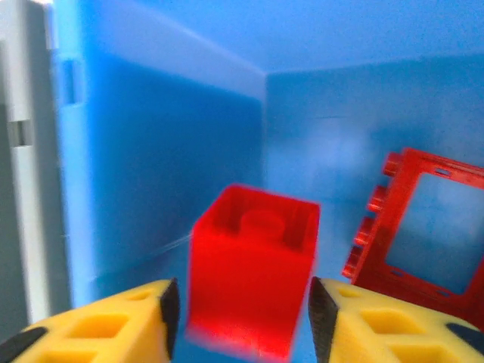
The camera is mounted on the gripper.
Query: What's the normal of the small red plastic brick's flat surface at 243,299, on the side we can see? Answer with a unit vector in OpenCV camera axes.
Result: (-0.17, 0.31, -0.93)
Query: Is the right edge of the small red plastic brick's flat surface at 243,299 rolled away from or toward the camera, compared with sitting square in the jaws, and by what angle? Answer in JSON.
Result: {"direction": "toward", "degrees": 10}
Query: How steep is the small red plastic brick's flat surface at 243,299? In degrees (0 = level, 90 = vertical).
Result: 20°.
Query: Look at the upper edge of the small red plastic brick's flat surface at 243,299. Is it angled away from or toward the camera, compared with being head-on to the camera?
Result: Toward.
